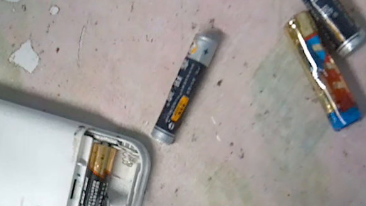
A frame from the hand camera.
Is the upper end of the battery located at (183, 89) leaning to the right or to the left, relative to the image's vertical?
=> To the right
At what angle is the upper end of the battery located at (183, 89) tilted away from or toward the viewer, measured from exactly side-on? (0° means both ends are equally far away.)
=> 3° away from the viewer
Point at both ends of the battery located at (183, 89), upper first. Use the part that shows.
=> (211, 32) and (158, 141)
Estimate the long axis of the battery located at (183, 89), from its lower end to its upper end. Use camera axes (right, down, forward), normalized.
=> (0.45, -0.89, 0.03)
